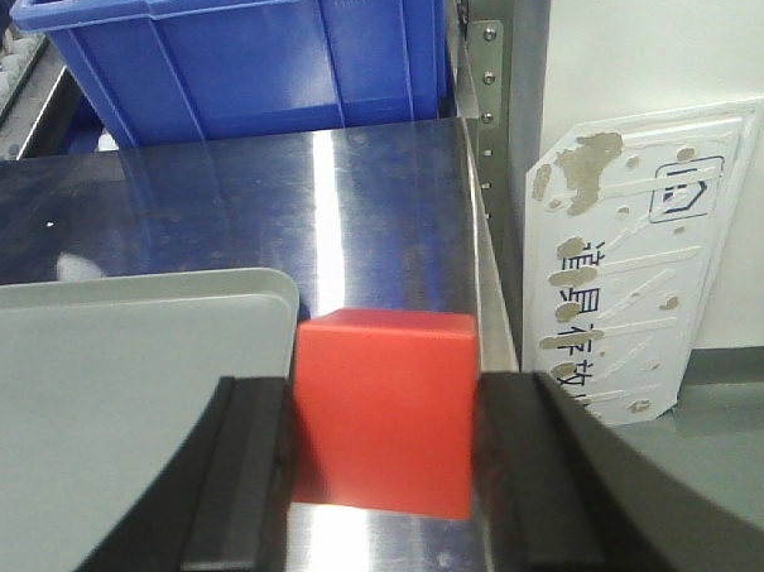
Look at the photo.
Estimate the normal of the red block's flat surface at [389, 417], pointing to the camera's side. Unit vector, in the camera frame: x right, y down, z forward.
(-0.16, 0.12, -0.98)

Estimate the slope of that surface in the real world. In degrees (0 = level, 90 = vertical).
52 degrees

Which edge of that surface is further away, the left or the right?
Left

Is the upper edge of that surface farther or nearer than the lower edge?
Nearer

